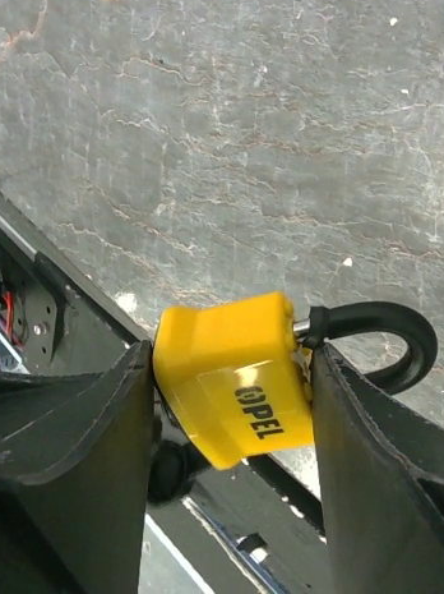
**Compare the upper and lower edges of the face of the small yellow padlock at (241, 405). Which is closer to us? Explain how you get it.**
Normal (right, down, forward): x=-0.04, y=0.59, z=-0.81
Result: upper

